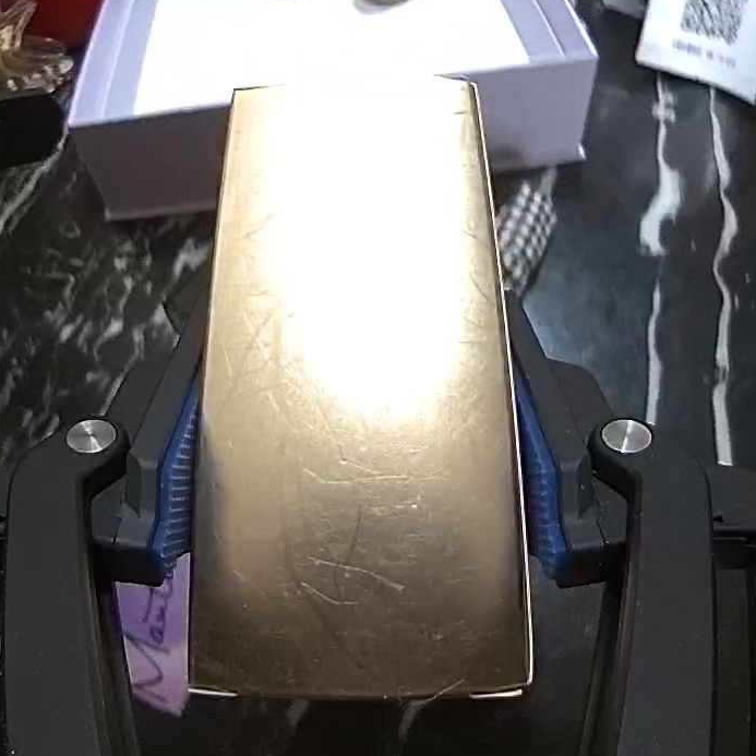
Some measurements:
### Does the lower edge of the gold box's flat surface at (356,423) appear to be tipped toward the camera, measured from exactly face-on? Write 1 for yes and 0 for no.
1

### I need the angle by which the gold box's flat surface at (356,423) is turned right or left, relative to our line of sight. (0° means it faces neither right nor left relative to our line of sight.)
3° left.

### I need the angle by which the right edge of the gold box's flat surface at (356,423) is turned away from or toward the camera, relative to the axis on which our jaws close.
3° toward.

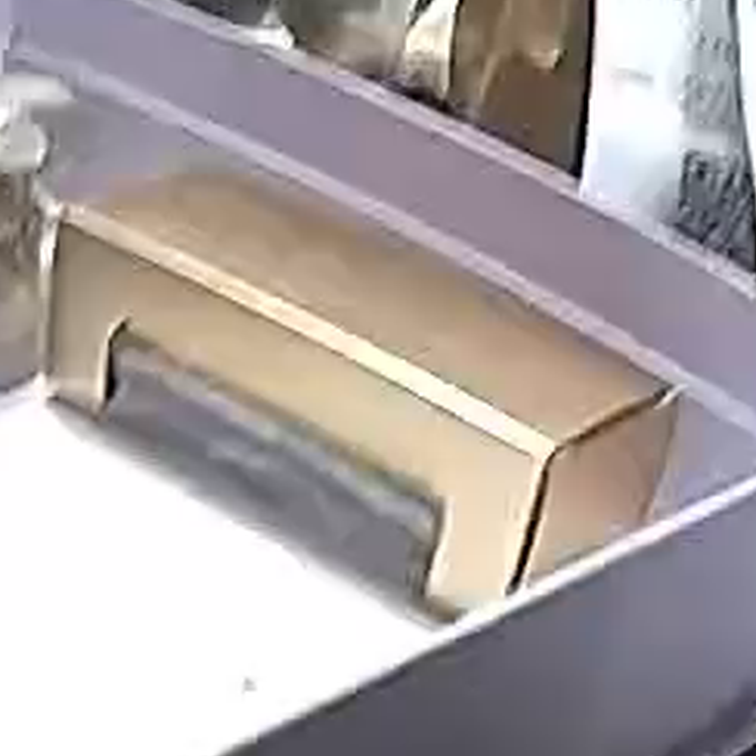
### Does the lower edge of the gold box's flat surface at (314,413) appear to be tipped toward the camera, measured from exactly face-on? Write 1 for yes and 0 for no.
0

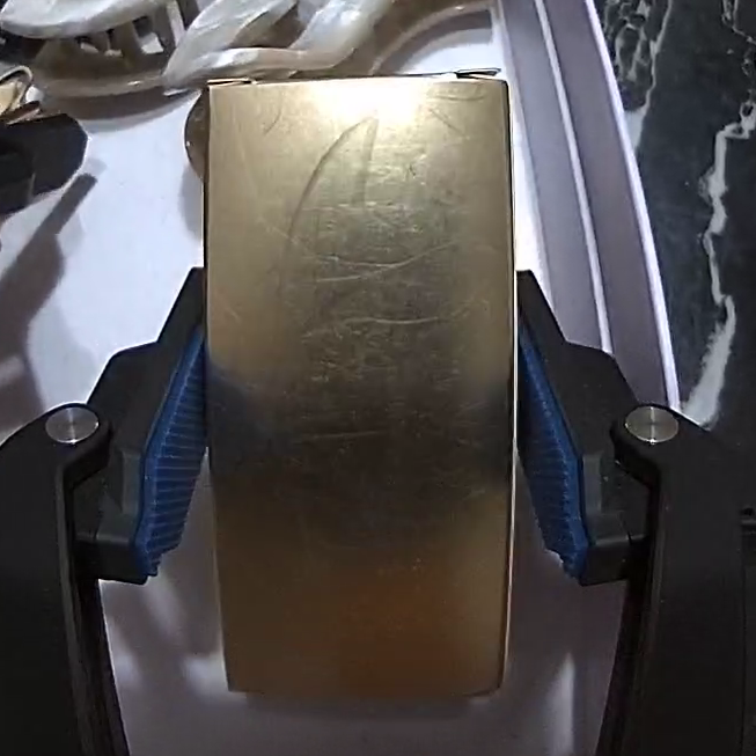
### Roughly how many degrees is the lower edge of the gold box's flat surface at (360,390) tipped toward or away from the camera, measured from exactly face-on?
4° away.

